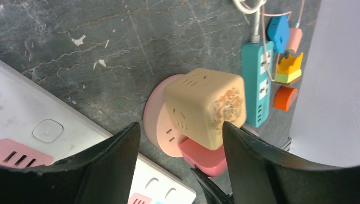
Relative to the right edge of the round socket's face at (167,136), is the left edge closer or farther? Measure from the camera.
Closer.
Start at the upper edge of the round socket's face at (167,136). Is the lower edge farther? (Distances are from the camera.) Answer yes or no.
Yes.
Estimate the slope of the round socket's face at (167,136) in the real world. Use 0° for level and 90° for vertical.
3 deg.
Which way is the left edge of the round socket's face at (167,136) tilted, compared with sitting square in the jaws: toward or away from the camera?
Toward.
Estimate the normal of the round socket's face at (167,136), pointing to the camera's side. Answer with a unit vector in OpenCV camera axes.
(0.60, 0.28, -0.75)
